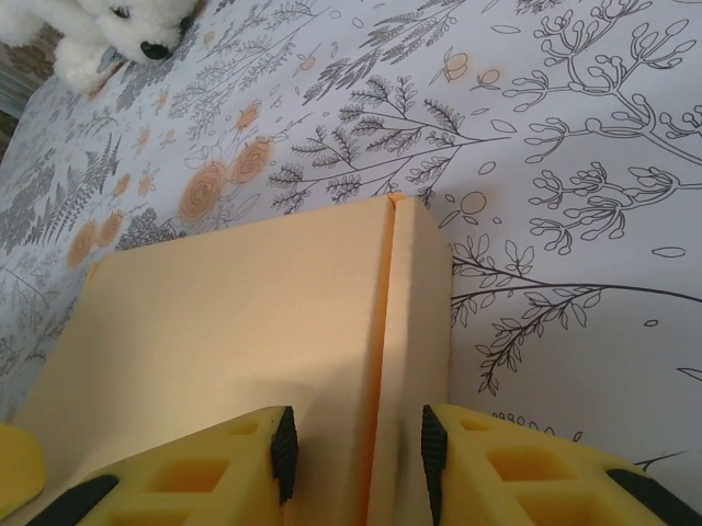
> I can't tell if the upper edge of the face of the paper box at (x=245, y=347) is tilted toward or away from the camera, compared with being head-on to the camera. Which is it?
Away
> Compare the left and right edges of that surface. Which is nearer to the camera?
Right
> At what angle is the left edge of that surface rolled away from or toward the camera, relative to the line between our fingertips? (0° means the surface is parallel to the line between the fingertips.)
29° away
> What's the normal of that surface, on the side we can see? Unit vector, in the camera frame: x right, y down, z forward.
(-0.50, -0.45, -0.74)
